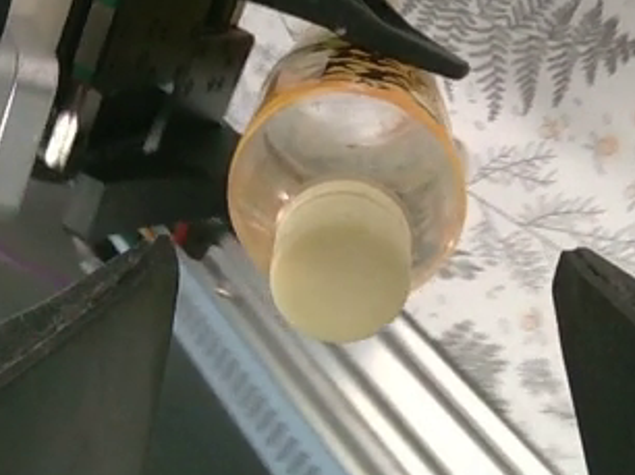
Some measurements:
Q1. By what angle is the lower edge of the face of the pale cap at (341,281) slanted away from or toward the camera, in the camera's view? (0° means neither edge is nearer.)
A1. 20° away.

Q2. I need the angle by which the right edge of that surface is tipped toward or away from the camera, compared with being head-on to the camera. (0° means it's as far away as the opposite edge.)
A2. 3° toward.

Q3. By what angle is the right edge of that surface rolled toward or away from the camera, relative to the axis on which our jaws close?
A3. 1° toward.

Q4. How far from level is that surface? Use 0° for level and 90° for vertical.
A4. 41°.

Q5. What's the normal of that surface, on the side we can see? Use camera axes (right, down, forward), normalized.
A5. [-0.09, 0.29, -0.95]

